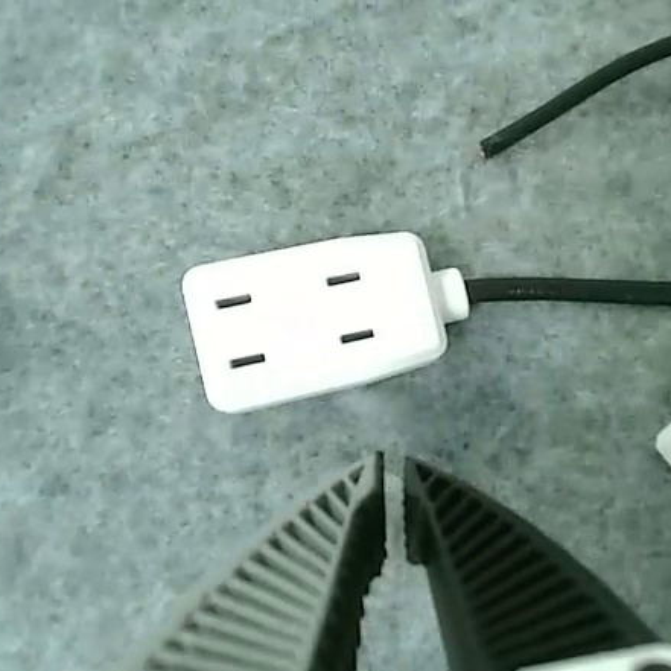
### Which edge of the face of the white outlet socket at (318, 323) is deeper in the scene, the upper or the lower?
the upper edge

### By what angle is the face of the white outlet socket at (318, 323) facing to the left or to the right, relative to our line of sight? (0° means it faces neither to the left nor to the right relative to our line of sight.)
4 deg to the left

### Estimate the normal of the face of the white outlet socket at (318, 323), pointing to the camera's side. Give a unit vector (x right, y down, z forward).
(-0.05, -0.13, -0.99)

